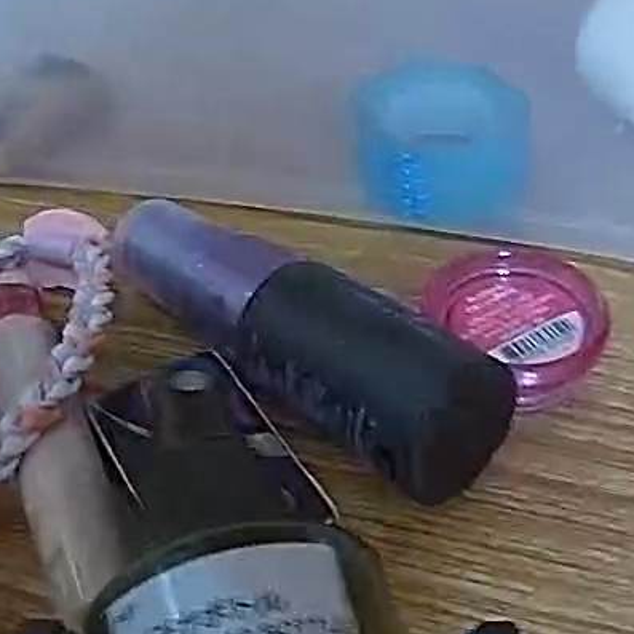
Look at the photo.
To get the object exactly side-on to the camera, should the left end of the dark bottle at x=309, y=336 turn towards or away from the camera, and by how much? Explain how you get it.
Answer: Ends: left x=123, y=218; right x=493, y=456
Axis, right to left (right, down, forward): x=-0.67, y=-0.41, z=0.62
Result: turn it towards the camera by 40 degrees
